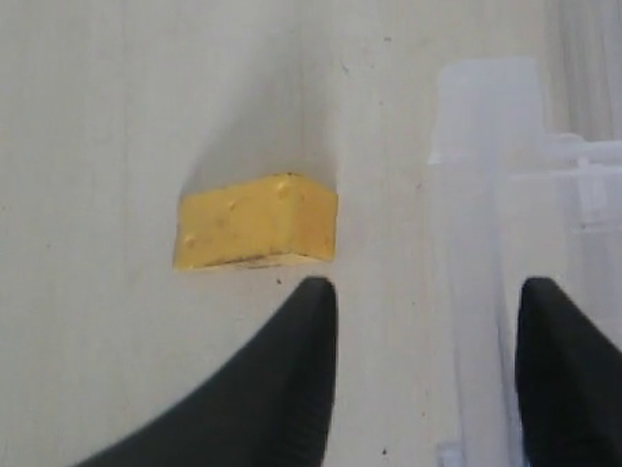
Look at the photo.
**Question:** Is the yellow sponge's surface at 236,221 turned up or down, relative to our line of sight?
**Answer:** Up.

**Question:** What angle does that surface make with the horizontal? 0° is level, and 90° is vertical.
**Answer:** 39°.

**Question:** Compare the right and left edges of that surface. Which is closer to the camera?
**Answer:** Right.

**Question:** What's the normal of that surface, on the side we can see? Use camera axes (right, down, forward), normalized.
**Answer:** x=-0.66, y=-0.19, z=-0.73

